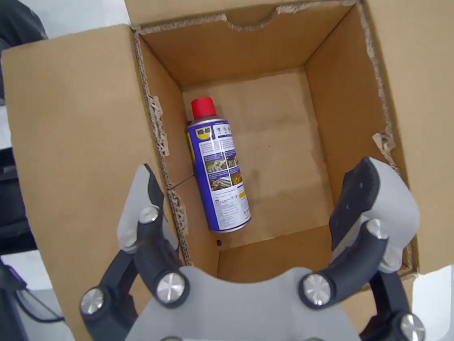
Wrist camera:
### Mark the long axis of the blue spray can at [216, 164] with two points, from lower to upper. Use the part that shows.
[231, 232] and [202, 97]

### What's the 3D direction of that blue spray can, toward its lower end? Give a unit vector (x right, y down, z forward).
(0.22, 0.97, 0.08)

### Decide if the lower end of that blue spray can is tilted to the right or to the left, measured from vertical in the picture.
right

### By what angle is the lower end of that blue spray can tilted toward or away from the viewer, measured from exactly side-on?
3° away

